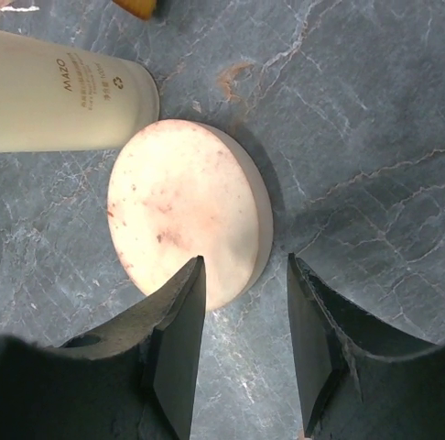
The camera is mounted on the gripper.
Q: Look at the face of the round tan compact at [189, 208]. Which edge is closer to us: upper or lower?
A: upper
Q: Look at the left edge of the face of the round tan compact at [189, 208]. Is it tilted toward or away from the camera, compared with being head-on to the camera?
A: away
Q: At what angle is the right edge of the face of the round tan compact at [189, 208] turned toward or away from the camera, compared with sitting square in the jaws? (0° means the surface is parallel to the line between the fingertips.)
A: toward by 30 degrees
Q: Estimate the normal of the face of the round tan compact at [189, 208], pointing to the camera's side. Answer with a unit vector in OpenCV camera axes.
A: [-0.55, 0.17, -0.82]
